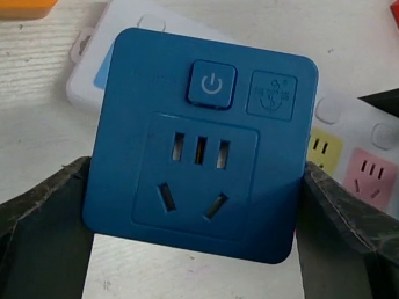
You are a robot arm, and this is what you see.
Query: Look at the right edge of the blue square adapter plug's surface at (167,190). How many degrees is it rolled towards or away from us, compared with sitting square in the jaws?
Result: away by 1 degree
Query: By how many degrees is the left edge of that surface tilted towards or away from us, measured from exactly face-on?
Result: away by 6 degrees
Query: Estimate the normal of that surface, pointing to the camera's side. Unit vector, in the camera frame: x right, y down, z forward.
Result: (-0.03, -0.05, -1.00)
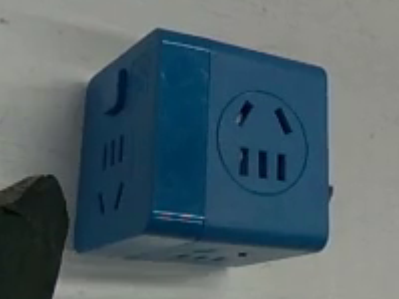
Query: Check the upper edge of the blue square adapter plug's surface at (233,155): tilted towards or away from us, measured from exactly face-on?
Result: away
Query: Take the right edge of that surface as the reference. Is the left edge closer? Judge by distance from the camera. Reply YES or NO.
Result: YES
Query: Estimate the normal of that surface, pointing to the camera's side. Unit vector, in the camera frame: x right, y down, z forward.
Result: (0.43, -0.21, -0.88)
